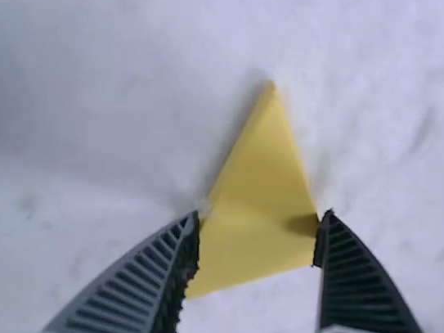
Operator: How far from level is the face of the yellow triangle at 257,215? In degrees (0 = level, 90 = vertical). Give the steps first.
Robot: Normal (right, down, forward): (-0.04, 0.50, -0.86)
Up: (-0.02, 0.58, -0.82)
Result: 5°
